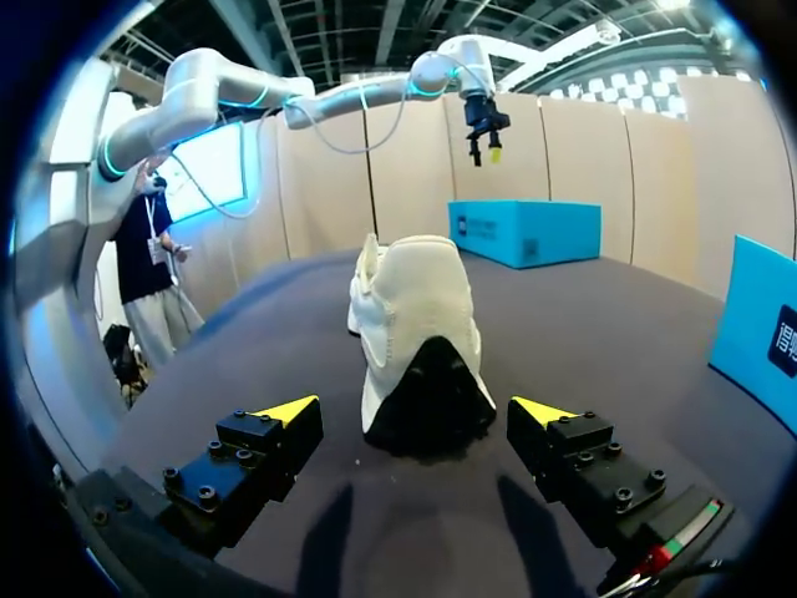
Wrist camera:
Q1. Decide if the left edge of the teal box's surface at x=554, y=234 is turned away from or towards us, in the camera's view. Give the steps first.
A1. Normal (right, down, forward): (0.20, 0.33, -0.92)
Result: towards us

